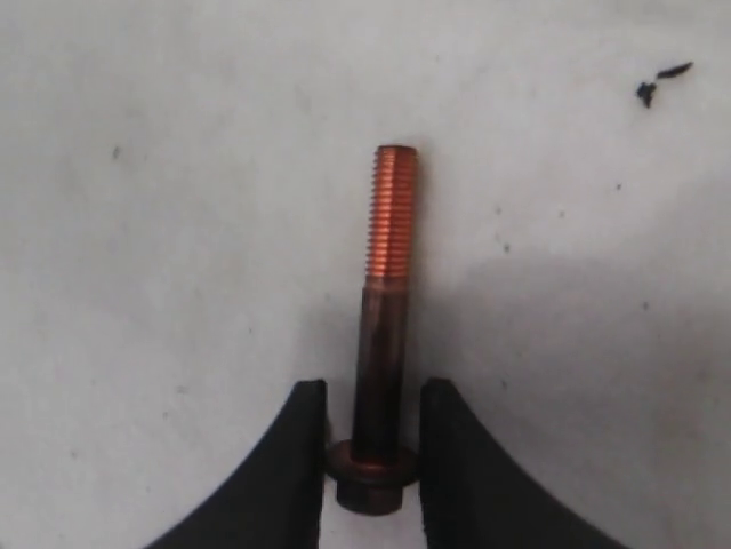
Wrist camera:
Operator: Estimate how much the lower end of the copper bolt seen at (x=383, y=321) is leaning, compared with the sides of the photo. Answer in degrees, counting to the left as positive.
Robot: 4
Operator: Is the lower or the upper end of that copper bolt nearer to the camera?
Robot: upper
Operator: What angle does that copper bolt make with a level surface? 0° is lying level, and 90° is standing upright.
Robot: 4°
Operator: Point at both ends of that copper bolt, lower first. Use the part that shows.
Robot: (x=369, y=514) and (x=396, y=145)
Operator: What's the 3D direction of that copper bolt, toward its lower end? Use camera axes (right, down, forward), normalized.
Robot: [-0.07, 0.99, 0.11]
